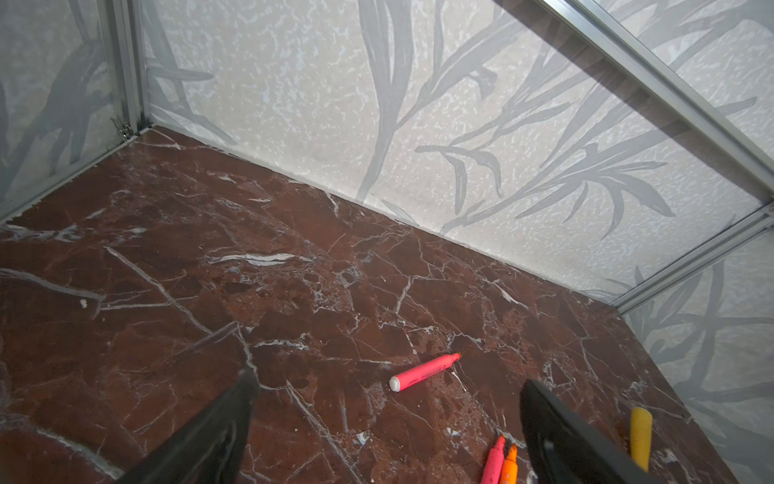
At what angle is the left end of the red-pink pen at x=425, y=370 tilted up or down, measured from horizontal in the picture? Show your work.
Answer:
Ends: left x=390, y=387; right x=460, y=354
Result: 25 deg down
